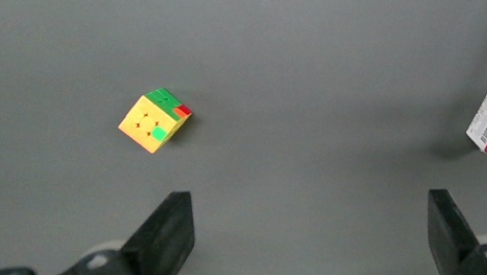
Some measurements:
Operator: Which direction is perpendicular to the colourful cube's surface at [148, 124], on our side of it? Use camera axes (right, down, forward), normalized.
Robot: [-0.27, 0.20, -0.94]
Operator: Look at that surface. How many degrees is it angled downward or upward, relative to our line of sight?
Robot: 11° down
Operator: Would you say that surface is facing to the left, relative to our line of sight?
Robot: Yes
